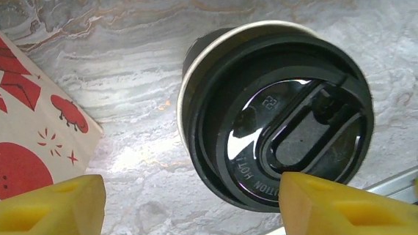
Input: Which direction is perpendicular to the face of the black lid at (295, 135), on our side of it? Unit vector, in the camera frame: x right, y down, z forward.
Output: x=0.11, y=0.37, z=-0.92
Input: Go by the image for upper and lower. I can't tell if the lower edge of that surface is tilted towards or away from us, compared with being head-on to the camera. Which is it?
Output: Away from us
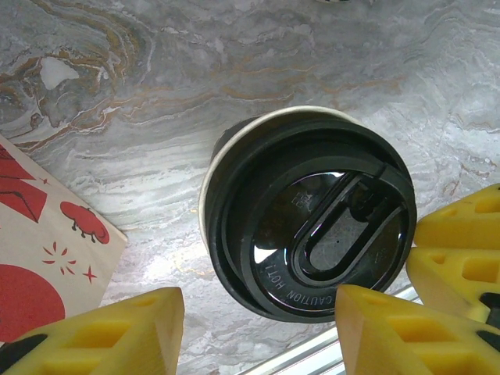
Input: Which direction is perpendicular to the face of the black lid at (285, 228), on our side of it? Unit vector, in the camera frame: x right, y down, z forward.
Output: x=0.19, y=0.28, z=-0.94
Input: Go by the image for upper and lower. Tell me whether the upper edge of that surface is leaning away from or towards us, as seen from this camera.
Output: Towards us
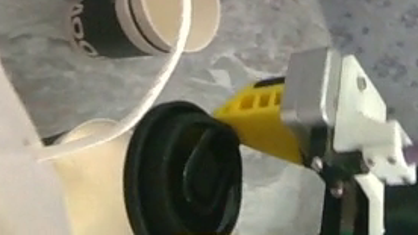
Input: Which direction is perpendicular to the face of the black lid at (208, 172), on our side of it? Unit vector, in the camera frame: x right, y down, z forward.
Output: x=0.74, y=-0.13, z=-0.67
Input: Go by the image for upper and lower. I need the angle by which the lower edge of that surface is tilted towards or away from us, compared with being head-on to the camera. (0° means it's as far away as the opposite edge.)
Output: 6 degrees towards us
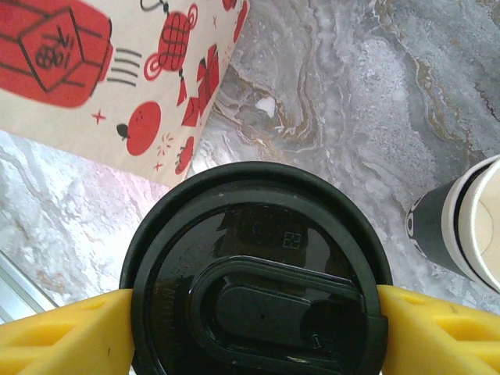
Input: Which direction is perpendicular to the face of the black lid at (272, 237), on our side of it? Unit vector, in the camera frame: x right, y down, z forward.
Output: x=-0.07, y=-0.11, z=-0.99
